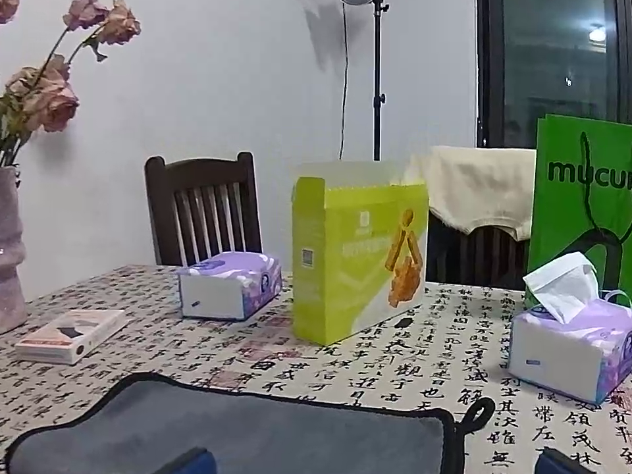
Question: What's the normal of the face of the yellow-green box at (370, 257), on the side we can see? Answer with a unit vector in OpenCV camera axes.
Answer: x=0.73, y=0.12, z=-0.67

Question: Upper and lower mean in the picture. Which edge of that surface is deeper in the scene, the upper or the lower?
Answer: Lower.

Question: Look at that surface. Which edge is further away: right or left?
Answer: Right.

